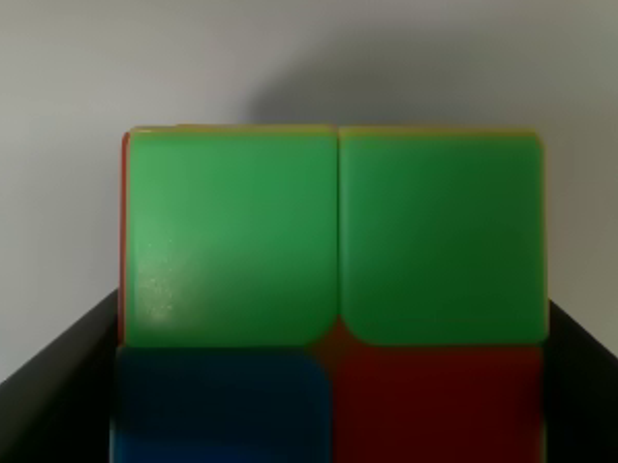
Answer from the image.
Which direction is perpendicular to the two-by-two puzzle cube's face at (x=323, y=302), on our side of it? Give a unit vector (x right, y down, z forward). [0.02, 0.07, -1.00]
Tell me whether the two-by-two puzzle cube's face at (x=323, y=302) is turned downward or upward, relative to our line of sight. Downward
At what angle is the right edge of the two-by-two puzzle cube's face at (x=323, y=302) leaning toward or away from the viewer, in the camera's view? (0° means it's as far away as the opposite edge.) 2 degrees away from the viewer
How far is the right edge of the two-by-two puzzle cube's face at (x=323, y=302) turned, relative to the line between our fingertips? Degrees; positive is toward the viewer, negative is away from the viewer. -3
